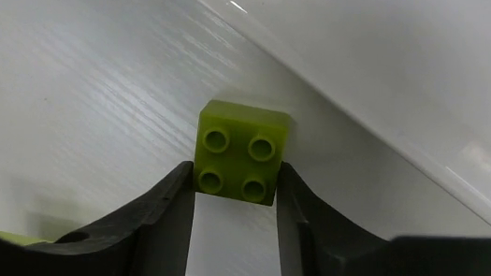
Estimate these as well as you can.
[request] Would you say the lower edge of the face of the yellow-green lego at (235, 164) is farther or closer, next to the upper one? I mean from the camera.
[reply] Farther
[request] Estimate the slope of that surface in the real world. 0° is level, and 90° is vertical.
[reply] 3 degrees
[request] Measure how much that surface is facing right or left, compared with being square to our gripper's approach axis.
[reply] Left by 6 degrees
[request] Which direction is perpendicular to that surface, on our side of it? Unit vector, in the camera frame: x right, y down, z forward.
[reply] (-0.10, 0.33, -0.94)
